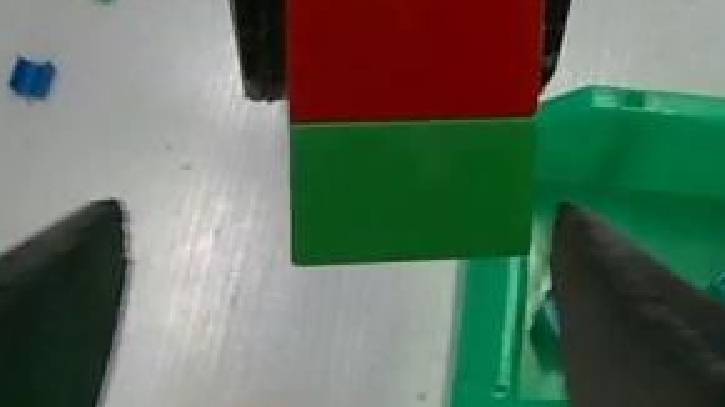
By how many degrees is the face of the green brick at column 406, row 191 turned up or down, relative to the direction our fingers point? Up by 34°
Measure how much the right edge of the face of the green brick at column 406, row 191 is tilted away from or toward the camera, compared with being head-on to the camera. Away by 10°
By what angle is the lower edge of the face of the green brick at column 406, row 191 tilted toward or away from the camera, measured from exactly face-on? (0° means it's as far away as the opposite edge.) Away by 21°
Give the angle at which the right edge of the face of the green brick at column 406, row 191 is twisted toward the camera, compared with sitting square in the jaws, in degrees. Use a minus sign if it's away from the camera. -8
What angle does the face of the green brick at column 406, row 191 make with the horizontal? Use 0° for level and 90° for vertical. 40°
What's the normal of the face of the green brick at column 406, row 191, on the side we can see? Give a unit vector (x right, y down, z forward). [0.12, 0.37, -0.92]
